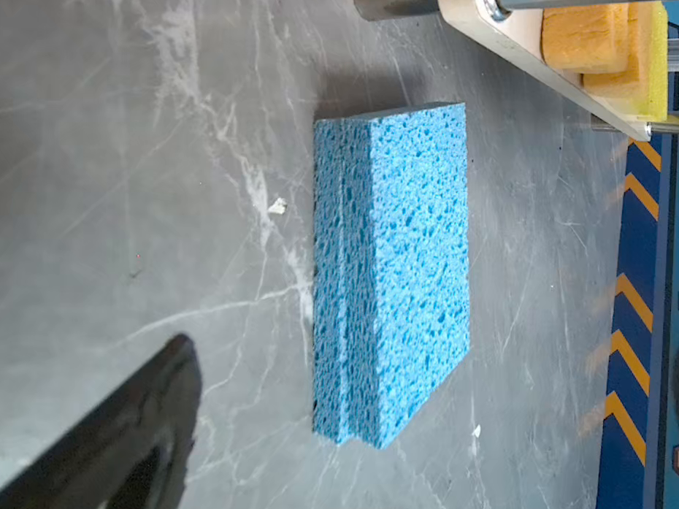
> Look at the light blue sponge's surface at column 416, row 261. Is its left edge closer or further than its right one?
Closer
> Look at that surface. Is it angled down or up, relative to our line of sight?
Down
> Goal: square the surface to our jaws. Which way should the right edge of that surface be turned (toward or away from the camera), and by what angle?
Turn it toward the camera by 59 deg
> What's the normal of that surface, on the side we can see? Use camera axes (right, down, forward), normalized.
[0.75, 0.19, -0.63]
